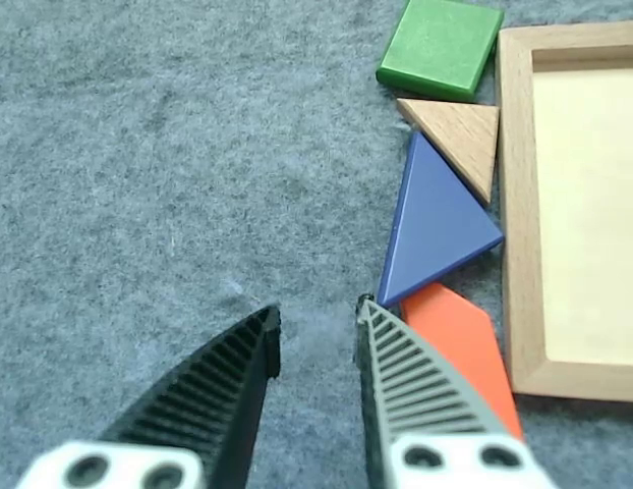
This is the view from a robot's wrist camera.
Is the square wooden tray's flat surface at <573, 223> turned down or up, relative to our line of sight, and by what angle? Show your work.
Normal (right, down, forward): x=-0.16, y=-0.24, z=-0.96
Result: Up by 17°.

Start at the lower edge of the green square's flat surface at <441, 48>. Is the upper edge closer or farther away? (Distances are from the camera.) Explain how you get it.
Normal (right, down, forward): x=-0.18, y=-0.25, z=-0.95
Result: Farther away.

